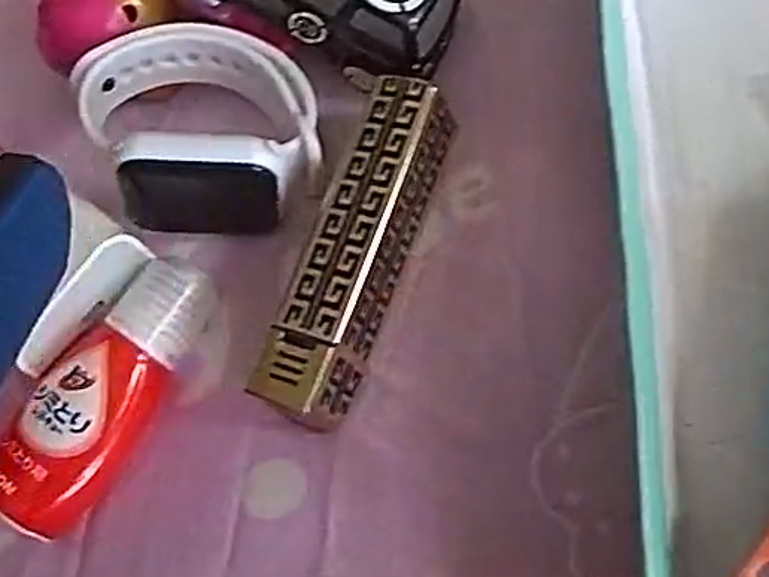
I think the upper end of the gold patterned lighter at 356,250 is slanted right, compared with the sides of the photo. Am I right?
yes

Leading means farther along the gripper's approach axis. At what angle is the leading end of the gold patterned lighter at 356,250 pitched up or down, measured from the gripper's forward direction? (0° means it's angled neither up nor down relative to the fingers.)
35 degrees up

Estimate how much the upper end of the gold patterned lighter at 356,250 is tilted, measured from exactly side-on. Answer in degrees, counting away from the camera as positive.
16

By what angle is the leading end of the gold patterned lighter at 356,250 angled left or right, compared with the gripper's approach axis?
22 degrees right

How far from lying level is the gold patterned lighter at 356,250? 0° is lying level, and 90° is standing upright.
1 degree

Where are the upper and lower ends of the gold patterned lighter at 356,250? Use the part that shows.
424,79 and 287,419

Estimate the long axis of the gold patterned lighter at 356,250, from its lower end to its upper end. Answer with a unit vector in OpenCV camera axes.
[0.34, -0.91, 0.24]

